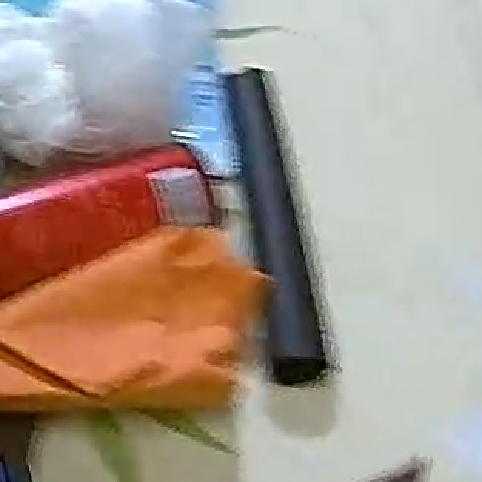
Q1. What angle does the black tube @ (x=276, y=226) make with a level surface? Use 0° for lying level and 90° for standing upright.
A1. 1°

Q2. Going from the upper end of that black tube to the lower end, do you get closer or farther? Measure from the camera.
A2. Closer

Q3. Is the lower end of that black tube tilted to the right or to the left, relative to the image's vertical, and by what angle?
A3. Right by 11°

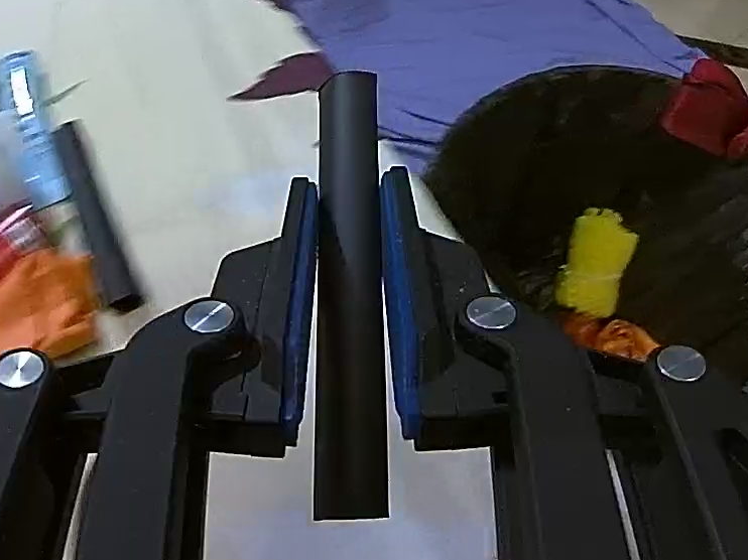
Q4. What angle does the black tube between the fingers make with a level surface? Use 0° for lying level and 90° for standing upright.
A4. 9°

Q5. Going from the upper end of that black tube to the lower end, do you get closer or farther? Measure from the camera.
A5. Closer

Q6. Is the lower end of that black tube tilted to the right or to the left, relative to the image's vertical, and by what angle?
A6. Right by 1°

